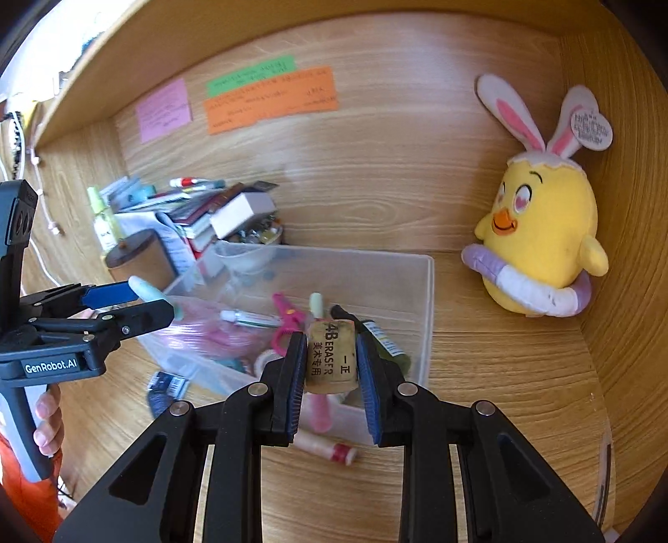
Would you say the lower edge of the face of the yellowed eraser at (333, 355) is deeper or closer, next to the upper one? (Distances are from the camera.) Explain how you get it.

Normal (right, down, forward): [0.11, -0.66, -0.75]
Result: Closer

